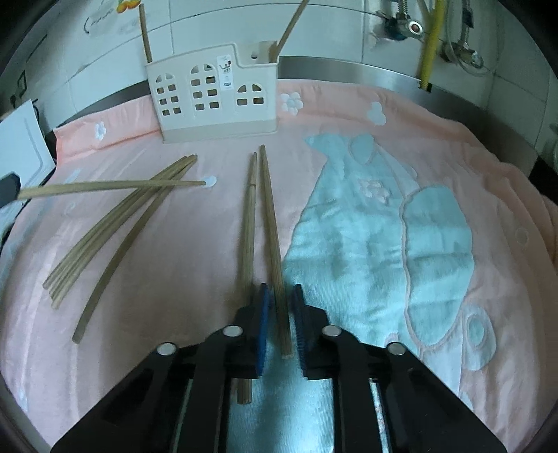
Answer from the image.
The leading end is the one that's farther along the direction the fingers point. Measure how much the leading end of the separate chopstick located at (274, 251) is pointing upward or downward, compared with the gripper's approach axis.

upward by 36°

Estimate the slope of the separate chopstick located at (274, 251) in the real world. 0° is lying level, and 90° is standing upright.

1°

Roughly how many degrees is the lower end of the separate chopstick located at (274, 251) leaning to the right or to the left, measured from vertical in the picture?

to the right by 7°

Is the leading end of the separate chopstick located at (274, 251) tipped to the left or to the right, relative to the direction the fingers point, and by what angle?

to the left by 7°

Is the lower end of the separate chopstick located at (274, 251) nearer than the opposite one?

yes

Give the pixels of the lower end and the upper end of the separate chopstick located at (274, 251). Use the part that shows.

(287, 357) and (262, 144)

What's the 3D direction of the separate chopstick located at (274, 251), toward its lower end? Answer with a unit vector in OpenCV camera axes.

x=0.11, y=0.73, z=-0.67

